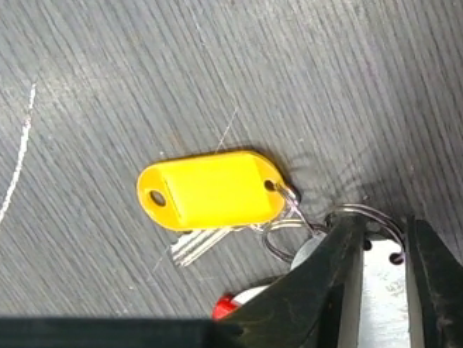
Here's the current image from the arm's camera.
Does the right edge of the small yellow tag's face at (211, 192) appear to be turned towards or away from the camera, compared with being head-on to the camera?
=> towards
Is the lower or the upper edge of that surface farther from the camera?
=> lower
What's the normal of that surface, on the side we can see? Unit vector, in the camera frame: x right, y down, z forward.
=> x=-0.44, y=0.44, z=-0.78
